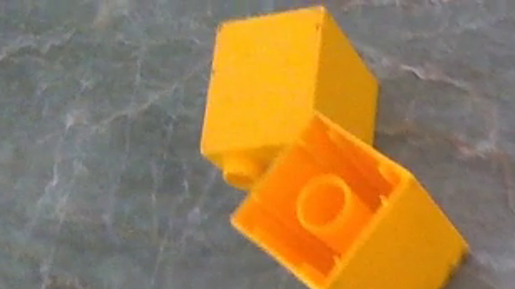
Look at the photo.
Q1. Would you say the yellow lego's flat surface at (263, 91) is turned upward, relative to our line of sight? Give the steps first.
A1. Normal (right, down, forward): x=-0.56, y=-0.49, z=-0.67
Result: Yes

